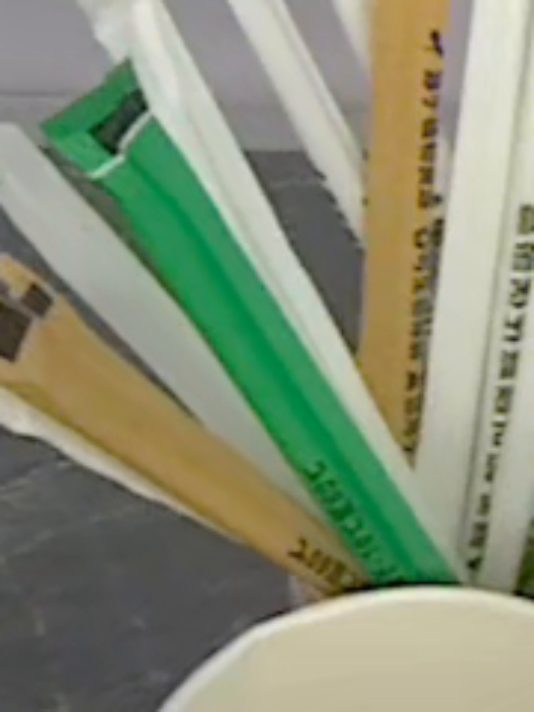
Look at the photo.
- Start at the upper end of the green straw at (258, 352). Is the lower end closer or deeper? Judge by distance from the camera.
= Deeper
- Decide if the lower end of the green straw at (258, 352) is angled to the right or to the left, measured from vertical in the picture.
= Right
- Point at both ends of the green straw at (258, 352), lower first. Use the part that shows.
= (423, 595) and (80, 89)
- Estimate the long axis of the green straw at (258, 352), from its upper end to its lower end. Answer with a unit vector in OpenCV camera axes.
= x=0.41, y=0.65, z=0.65
